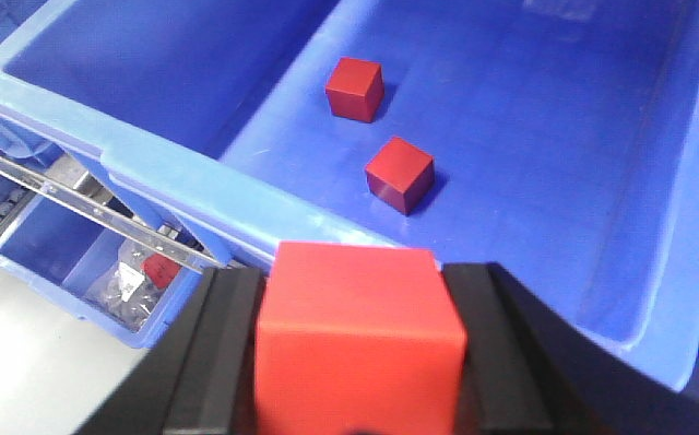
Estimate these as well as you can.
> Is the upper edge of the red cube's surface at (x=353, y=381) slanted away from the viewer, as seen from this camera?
Nope
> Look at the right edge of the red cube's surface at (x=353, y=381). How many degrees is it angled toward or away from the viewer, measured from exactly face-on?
3 degrees away
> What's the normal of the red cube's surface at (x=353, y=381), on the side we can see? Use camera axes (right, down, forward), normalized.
x=0.03, y=0.44, z=-0.90
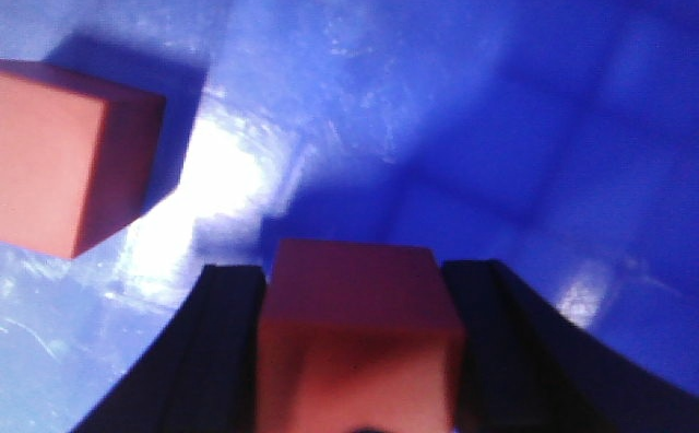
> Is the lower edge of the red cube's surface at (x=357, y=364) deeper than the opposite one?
Yep
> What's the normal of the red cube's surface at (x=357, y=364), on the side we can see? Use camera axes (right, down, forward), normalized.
x=0.03, y=0.30, z=-0.95
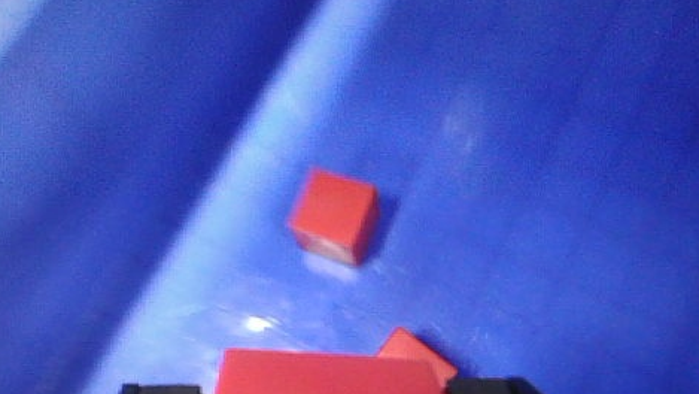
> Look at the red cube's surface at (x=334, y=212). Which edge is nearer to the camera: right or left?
Right
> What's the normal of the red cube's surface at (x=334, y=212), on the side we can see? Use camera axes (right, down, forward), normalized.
x=-0.14, y=-0.41, z=-0.90
